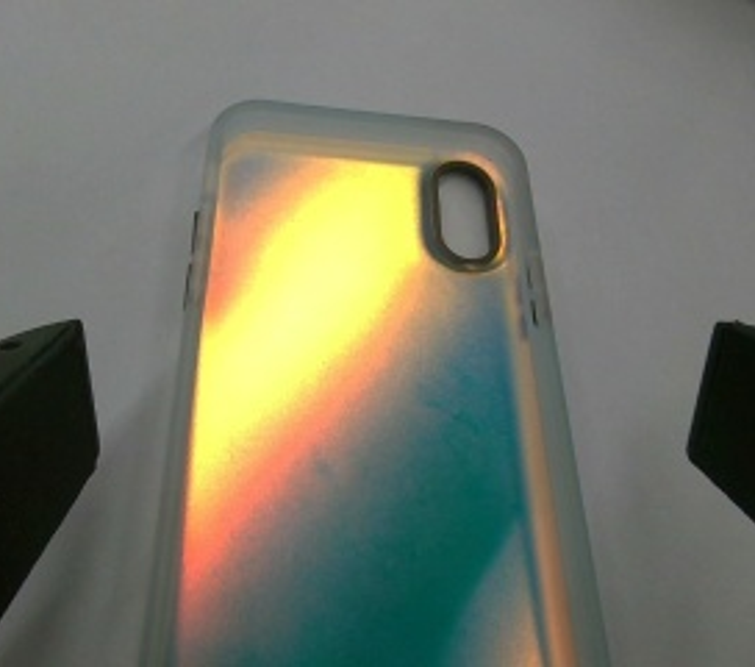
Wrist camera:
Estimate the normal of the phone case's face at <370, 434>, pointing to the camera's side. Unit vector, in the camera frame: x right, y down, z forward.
[0.22, -0.46, -0.86]
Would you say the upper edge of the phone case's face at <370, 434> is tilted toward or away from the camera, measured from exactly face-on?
Away.
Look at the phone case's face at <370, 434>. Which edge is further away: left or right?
Right.
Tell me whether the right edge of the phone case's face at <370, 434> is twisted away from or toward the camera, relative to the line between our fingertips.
Away.
